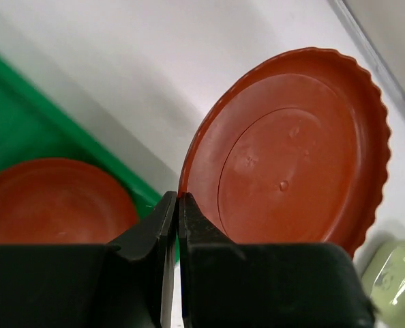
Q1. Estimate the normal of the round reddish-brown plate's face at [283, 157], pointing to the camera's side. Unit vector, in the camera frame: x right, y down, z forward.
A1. (0.45, 0.20, -0.87)

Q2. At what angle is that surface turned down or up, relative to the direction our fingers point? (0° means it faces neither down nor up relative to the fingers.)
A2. up by 38°

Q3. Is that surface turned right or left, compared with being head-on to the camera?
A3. right

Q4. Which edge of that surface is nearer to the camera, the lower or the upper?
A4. upper

